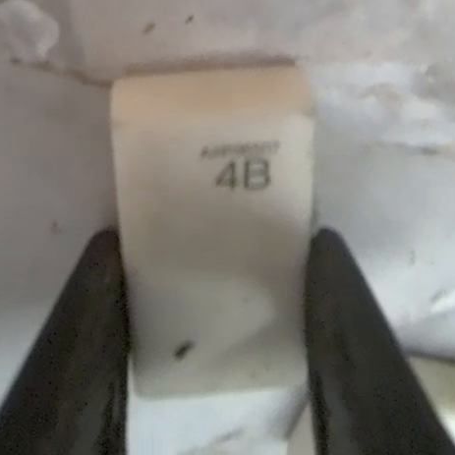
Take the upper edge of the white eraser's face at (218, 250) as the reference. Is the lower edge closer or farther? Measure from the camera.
Farther.

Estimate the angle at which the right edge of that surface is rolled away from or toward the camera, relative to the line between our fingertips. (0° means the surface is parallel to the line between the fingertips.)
Away by 6 degrees.

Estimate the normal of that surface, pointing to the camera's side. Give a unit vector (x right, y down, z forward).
(0.11, 0.65, -0.75)

